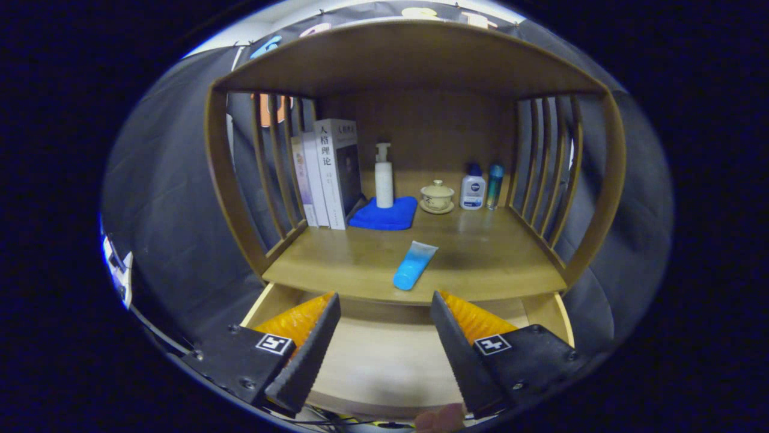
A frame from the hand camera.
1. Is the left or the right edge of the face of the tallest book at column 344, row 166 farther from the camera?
the right edge
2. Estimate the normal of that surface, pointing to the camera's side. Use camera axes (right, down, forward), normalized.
(0.99, 0.03, -0.16)
